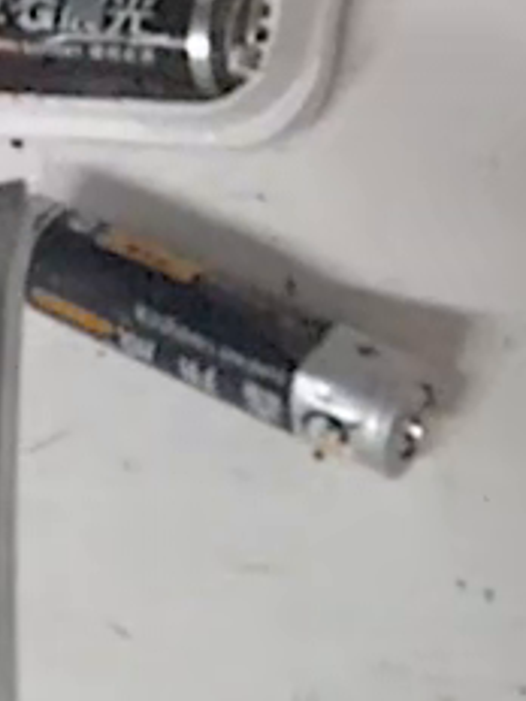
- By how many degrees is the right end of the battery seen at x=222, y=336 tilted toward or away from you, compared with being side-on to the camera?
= 24 degrees toward
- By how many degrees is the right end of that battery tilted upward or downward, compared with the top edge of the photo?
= 27 degrees down
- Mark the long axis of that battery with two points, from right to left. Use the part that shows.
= x=425, y=437 and x=25, y=237
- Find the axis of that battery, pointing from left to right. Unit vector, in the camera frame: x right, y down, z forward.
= [0.84, 0.39, -0.38]
